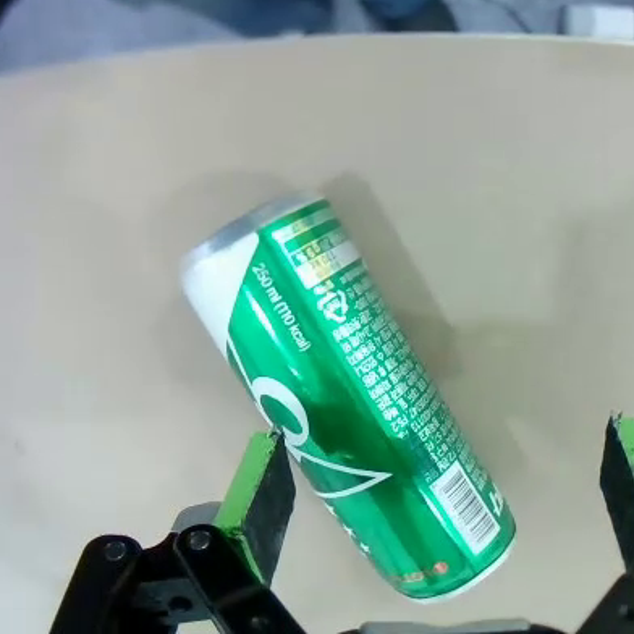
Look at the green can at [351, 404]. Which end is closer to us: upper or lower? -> The upper end
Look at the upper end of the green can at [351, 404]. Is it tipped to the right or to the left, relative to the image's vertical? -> To the left
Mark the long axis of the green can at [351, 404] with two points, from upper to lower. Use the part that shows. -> [244, 216] and [468, 587]
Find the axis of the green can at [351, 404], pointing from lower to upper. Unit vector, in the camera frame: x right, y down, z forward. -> [-0.49, -0.86, -0.10]
